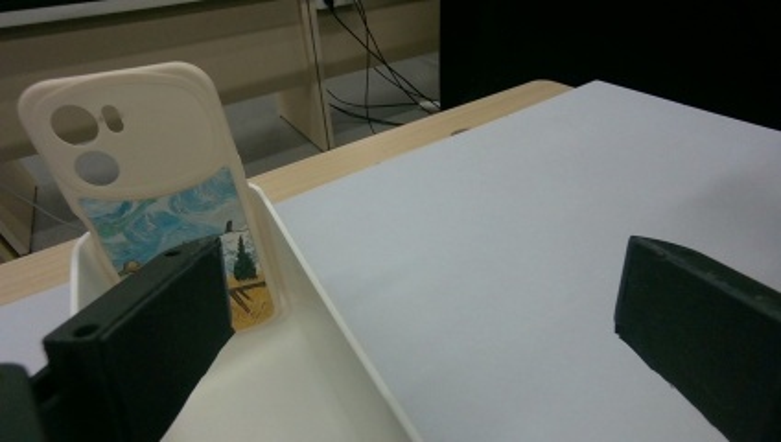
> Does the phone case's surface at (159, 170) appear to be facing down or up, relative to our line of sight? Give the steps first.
Normal (right, down, forward): (0.36, 0.45, -0.82)
Result: down
